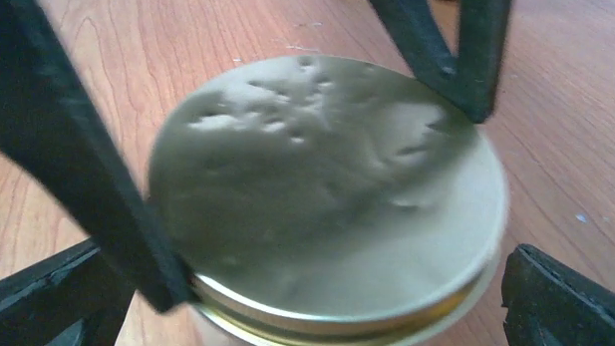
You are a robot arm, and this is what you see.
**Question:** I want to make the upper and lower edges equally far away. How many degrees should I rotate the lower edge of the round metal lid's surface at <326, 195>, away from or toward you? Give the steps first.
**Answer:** Normal (right, down, forward): x=-0.01, y=-0.69, z=-0.72
Result: turn it 40° away from me

